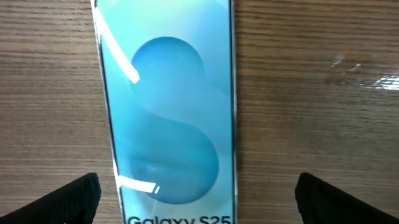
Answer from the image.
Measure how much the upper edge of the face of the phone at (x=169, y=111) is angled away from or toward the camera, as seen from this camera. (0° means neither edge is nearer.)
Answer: 10° toward
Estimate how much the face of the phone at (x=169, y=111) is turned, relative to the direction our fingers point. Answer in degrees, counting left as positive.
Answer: 0
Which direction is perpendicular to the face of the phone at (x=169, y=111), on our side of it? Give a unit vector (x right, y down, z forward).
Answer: (0.00, 0.18, -0.98)
